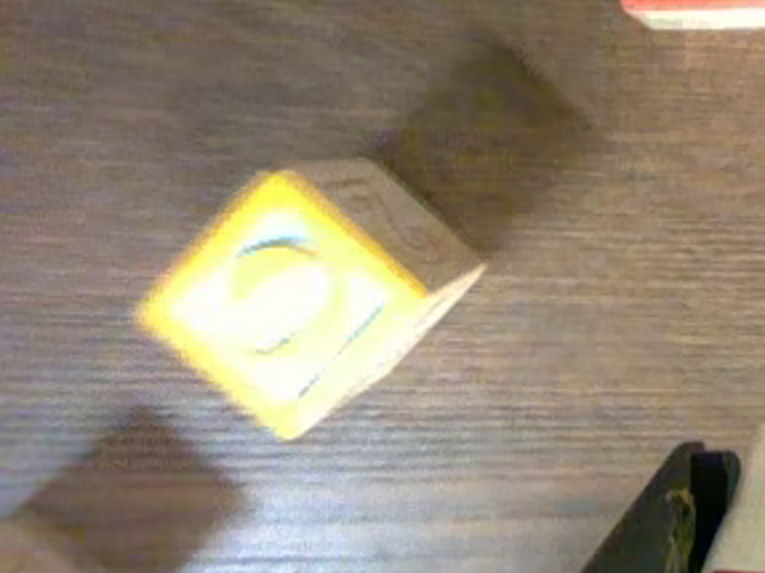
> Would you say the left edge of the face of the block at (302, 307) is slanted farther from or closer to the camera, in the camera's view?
farther
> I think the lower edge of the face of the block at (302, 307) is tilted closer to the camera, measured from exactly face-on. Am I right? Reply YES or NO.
NO
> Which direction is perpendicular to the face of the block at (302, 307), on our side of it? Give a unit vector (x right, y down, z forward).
[-0.38, 0.19, -0.91]
